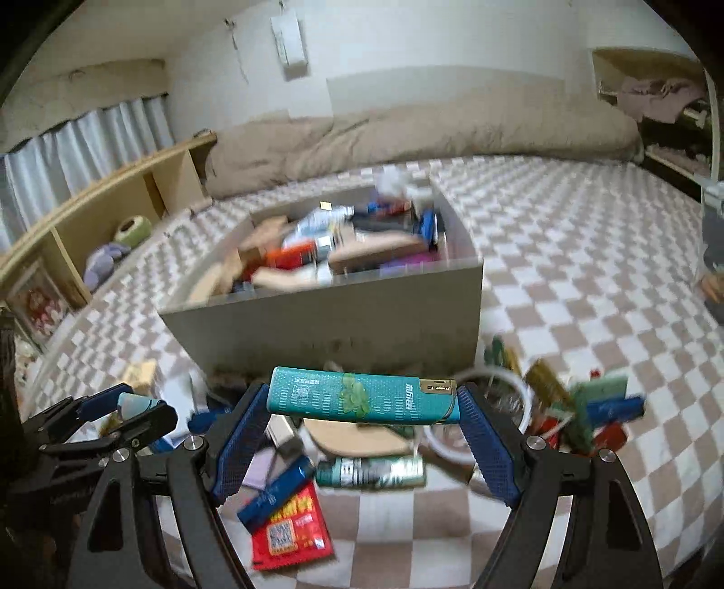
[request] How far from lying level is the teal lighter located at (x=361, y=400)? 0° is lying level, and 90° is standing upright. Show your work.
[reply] Ends: right (x=459, y=401); left (x=262, y=392)
Axis, left to right (right, down, forward): x=1.00, y=0.07, z=0.05
Up: x=-0.18, y=-0.78, z=-0.60
Result: 15°
